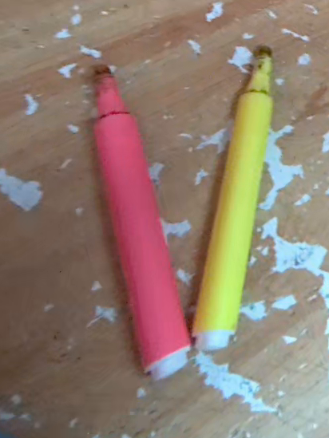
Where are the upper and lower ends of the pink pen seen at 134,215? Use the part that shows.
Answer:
101,65 and 169,375
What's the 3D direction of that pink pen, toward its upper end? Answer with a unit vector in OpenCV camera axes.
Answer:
[-0.29, -0.94, 0.21]
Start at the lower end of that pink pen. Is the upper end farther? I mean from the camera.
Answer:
yes
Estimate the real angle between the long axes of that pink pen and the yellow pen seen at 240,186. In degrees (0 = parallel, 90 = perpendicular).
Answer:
25°
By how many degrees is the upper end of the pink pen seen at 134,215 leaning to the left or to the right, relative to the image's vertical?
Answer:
12° to the left
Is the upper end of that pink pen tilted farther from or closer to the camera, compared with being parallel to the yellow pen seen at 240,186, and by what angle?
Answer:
3° farther from the camera
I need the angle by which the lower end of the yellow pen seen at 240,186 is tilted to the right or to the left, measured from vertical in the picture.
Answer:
10° to the left
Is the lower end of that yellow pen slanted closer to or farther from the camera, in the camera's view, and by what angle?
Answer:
13° closer to the camera
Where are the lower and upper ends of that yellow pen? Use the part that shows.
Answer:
211,350 and 265,47
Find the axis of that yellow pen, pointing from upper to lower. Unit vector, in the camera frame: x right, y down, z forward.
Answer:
[-0.14, 0.98, -0.17]
